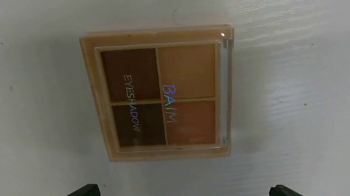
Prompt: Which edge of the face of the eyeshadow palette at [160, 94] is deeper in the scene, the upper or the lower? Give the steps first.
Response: Normal (right, down, forward): x=-0.02, y=0.39, z=-0.92
Result: lower

